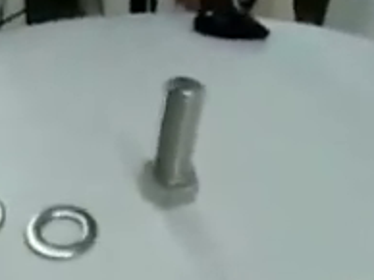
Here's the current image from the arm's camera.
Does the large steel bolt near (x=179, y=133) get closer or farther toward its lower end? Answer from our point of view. farther
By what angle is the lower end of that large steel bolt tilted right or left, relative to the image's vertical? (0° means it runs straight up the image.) 10° left
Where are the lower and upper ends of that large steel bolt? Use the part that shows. (x=168, y=189) and (x=188, y=77)
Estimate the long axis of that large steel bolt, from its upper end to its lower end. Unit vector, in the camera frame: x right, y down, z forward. x=-0.18, y=0.84, z=0.50
